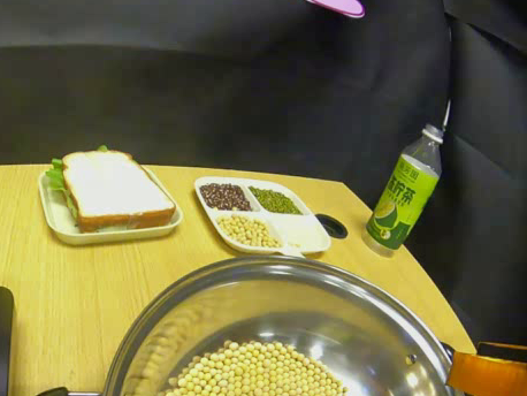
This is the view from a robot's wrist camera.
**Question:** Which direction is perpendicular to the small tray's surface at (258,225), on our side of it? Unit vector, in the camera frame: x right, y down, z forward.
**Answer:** x=0.29, y=-0.82, z=-0.49

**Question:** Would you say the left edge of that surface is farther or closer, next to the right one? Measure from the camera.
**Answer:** Closer.

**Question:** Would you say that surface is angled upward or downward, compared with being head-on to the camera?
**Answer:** Up.

